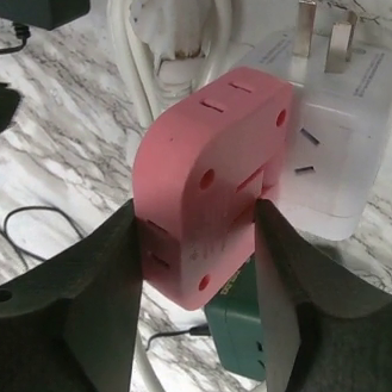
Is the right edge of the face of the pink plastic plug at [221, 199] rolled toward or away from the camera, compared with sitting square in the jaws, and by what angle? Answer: away by 53°
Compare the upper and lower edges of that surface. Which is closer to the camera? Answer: upper
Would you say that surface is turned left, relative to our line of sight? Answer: no
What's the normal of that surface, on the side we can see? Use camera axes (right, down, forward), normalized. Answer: x=0.77, y=0.42, z=-0.48
